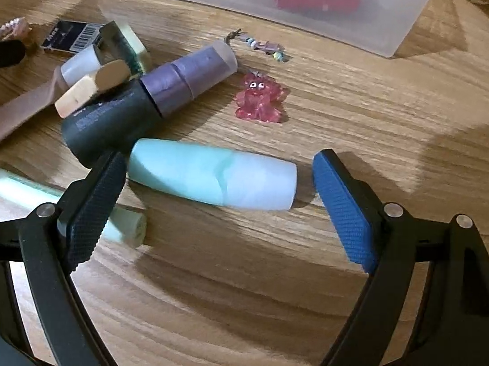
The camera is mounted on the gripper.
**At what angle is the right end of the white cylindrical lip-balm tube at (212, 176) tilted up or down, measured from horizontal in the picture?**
Down by 12°

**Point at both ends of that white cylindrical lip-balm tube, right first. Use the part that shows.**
(296, 191) and (130, 155)

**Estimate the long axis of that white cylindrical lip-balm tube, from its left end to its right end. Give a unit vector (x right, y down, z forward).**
(0.98, 0.19, 0.01)

